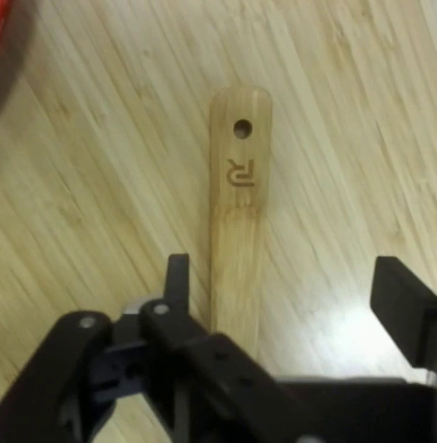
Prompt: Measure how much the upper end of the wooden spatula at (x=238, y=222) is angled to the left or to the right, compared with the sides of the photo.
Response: right by 3 degrees

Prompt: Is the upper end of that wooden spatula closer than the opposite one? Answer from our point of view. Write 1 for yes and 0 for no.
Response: 1

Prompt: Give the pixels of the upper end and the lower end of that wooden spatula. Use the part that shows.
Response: (x=244, y=87) and (x=232, y=356)

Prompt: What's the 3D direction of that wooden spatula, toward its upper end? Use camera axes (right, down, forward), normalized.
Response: (0.03, -0.95, -0.32)

